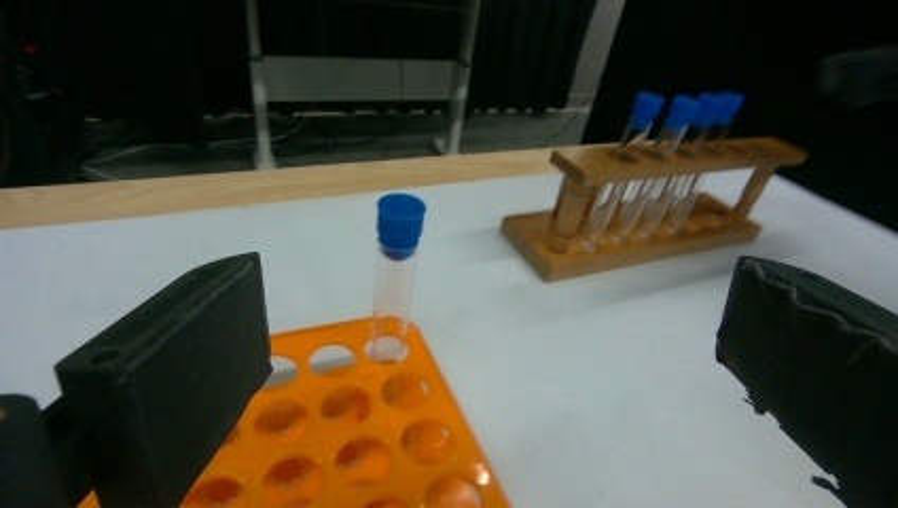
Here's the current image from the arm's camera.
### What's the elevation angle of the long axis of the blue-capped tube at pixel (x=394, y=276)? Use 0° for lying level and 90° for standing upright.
89°

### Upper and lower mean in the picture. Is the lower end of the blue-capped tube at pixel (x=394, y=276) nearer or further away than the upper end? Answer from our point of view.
Further away

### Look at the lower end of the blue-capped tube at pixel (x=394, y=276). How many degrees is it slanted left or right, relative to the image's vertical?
6° left

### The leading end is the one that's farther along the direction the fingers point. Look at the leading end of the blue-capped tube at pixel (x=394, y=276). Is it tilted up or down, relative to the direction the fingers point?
Down

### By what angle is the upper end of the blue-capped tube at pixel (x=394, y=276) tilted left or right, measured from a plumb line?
1° right

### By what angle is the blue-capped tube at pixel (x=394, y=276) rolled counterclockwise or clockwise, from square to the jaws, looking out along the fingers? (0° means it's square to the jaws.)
9° clockwise

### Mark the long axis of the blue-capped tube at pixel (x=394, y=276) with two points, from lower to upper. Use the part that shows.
(x=385, y=361) and (x=403, y=193)

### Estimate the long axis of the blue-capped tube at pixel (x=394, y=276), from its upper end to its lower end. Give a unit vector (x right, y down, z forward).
[-0.15, 0.80, 0.58]

